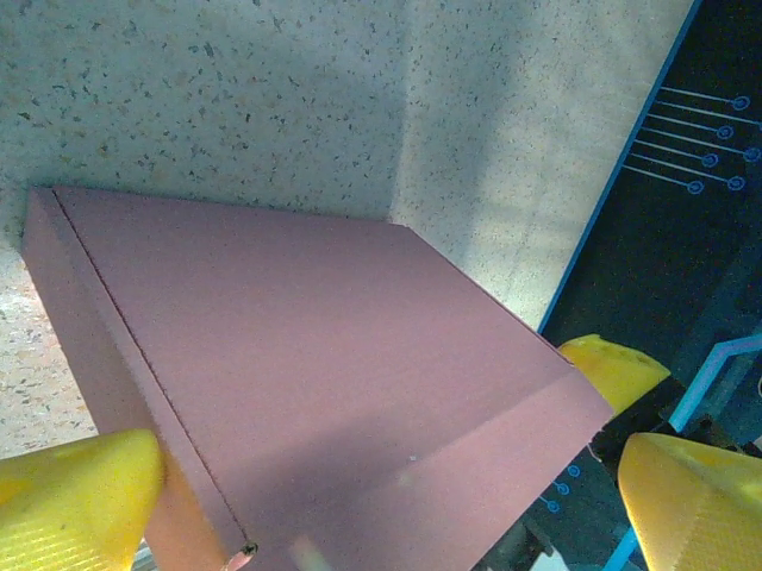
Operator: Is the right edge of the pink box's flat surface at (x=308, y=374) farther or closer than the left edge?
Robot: farther
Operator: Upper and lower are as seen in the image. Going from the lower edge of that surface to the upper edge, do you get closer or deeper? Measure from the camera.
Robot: deeper
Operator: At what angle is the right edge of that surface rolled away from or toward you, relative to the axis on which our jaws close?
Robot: 27° away from me
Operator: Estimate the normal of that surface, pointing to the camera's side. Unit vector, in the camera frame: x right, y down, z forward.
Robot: (0.44, -0.79, -0.43)
